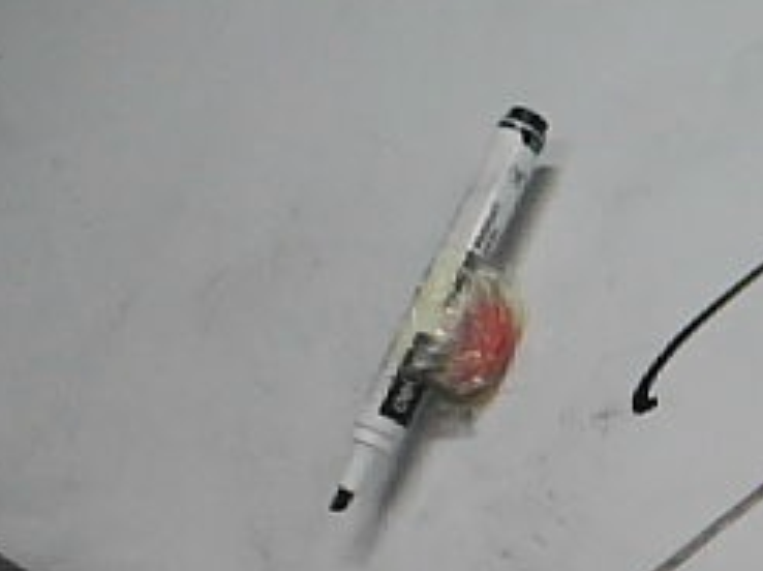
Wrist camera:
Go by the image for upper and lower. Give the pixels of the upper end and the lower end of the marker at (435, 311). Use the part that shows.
(532, 112) and (337, 512)
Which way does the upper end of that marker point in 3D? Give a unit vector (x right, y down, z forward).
(0.44, -0.87, 0.23)
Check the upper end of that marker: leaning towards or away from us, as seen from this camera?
Away from us
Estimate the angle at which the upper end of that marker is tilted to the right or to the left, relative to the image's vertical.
To the right by 26°
